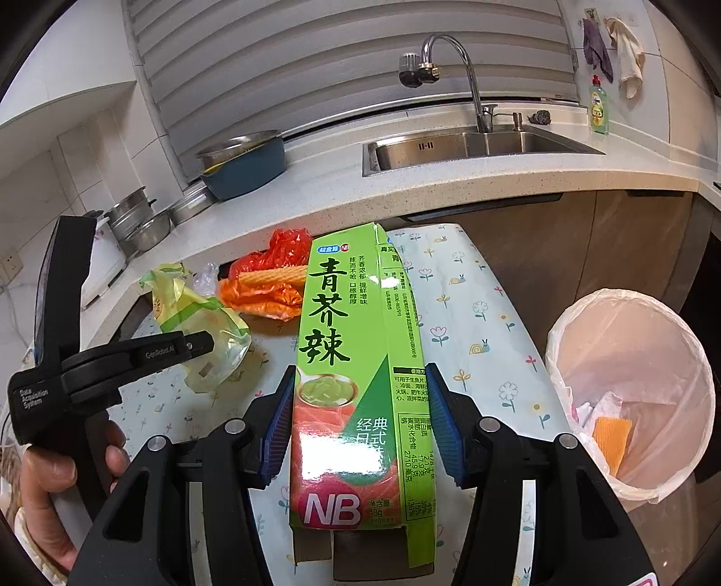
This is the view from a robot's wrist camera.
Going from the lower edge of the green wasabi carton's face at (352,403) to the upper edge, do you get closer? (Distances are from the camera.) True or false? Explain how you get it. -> Normal (right, down, forward): x=-0.02, y=-0.65, z=-0.76
Result: False.
